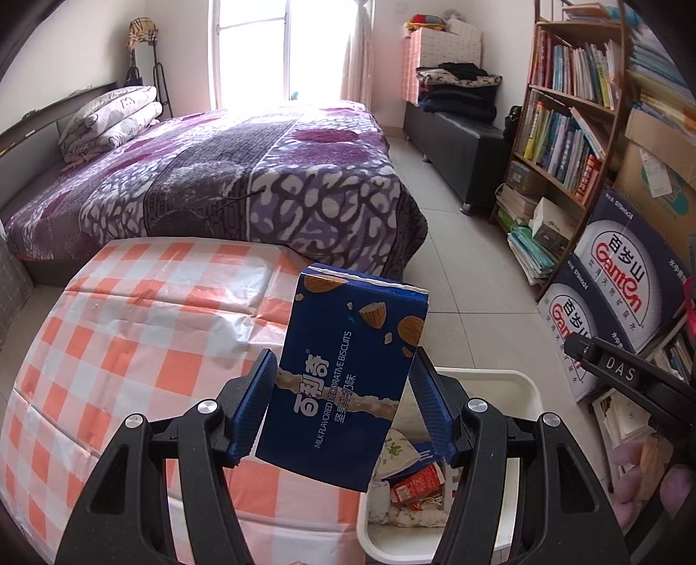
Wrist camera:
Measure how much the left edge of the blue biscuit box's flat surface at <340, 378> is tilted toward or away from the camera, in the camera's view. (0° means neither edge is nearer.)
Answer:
8° away
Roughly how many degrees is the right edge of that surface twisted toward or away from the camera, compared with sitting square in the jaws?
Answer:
8° toward
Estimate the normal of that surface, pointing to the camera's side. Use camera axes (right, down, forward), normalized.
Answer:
(-0.11, -0.12, -0.99)
